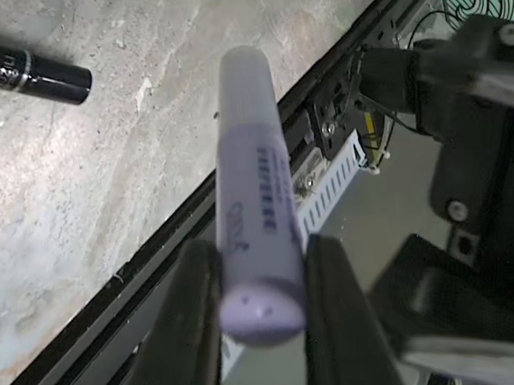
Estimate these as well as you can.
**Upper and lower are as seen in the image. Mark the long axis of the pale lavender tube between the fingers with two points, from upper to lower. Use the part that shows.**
[247, 46] and [265, 345]

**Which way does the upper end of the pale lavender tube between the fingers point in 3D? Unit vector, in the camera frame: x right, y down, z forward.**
[-0.04, -0.61, 0.79]

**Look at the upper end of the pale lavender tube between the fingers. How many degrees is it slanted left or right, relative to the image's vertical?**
3° left

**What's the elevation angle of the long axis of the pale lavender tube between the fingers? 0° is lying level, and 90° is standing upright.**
39°

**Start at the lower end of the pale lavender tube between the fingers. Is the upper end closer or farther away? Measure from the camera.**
Farther away

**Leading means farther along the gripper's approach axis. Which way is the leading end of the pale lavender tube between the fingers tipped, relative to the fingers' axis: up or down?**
Down

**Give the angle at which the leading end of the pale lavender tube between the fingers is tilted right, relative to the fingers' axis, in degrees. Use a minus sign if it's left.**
-3

